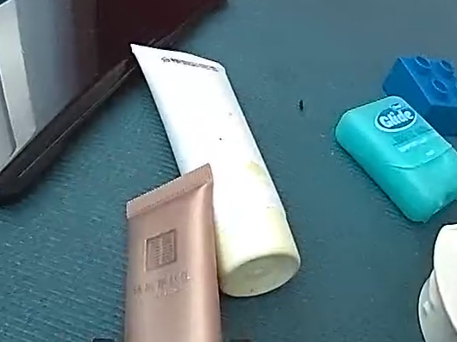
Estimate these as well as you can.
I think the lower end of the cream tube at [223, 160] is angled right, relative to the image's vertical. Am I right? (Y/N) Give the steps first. Ends: lower [279, 288]; upper [164, 34]
Result: Y
